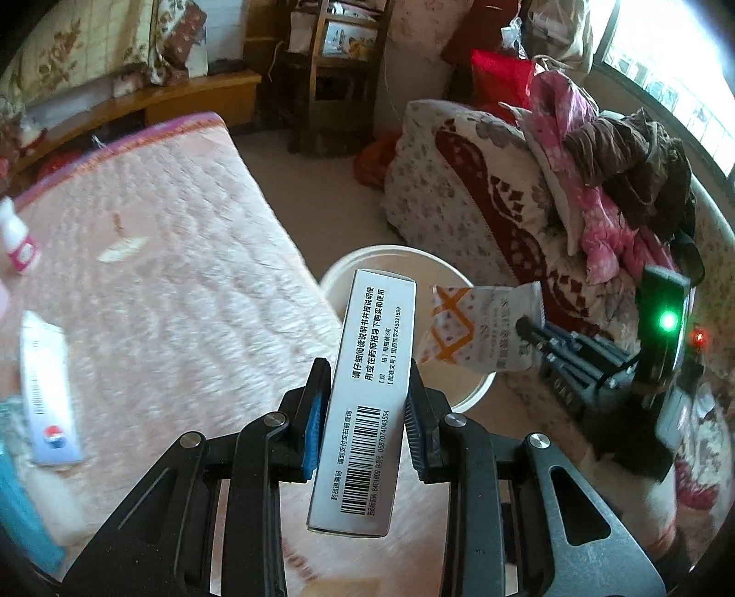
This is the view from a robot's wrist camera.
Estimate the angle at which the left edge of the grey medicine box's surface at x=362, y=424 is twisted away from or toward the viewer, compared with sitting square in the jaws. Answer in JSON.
{"direction": "toward", "degrees": 8}
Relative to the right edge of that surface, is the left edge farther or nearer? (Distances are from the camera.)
Nearer
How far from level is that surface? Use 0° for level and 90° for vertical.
5°
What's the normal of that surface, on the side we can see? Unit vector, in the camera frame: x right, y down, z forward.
x=0.17, y=-0.53, z=-0.83
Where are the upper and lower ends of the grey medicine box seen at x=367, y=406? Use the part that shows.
x=385, y=271 and x=346, y=537
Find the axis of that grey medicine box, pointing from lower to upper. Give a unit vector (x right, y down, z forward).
x=0.14, y=-0.82, z=0.55
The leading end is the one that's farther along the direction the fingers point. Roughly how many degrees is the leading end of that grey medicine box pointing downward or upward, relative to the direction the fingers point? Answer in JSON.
{"direction": "up", "degrees": 41}
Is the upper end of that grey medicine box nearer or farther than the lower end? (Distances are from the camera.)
Farther
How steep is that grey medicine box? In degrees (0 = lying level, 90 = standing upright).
4°
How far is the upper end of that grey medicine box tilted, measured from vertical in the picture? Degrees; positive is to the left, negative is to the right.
-8
